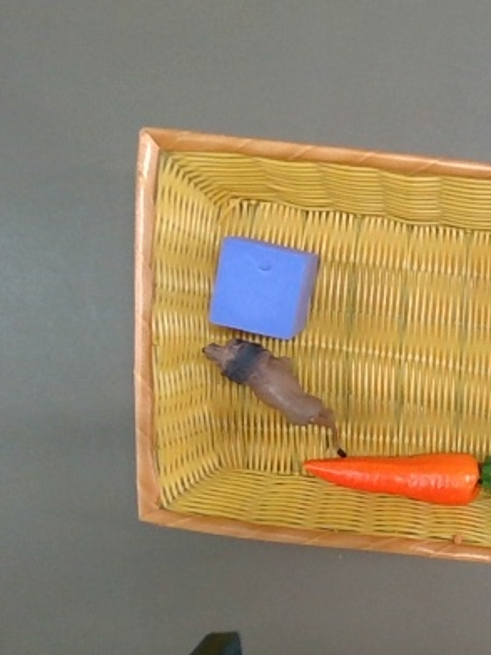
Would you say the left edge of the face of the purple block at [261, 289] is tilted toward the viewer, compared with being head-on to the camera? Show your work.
Normal (right, down, forward): [-0.22, 0.12, -0.97]
Result: No.
